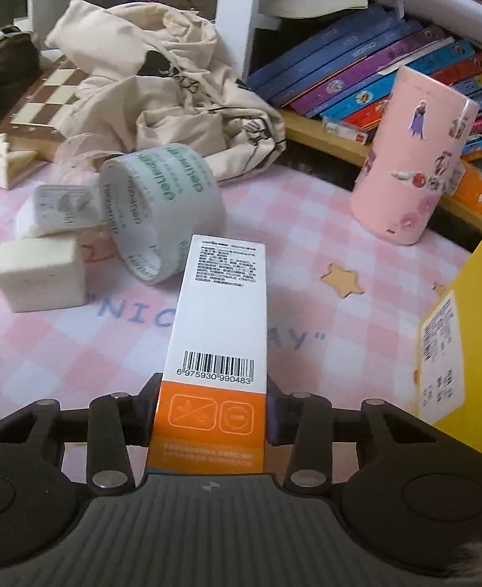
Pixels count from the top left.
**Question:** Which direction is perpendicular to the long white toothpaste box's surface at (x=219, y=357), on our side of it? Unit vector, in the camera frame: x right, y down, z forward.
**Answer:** (0.16, -0.68, -0.71)

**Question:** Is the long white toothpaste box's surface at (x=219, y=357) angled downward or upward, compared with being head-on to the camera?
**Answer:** up

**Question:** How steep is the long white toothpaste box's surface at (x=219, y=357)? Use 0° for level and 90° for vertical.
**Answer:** 2°

